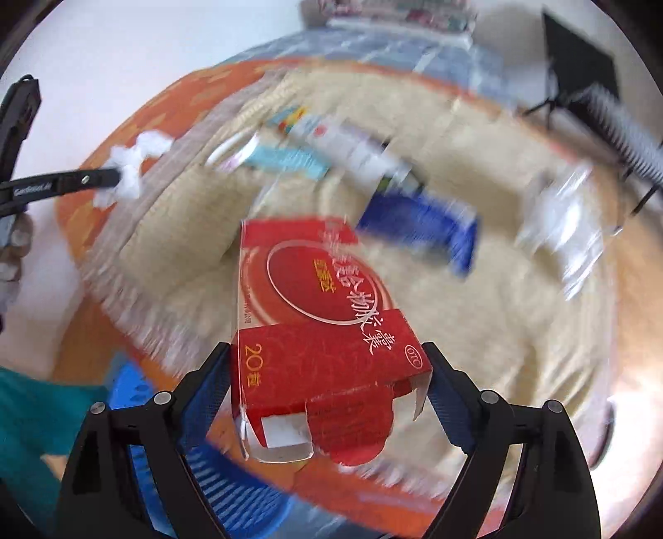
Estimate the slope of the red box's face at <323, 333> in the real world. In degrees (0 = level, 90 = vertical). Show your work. Normal (right, down, forward): [0.07, -0.77, -0.63]
Up: [-0.05, -0.42, -0.91]
Result: 27 degrees
